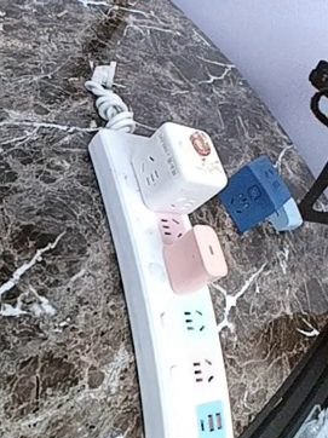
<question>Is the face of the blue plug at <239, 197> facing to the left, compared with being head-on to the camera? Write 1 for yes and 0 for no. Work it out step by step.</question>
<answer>Normal (right, down, forward): x=-0.59, y=0.30, z=-0.75
Result: 1</answer>
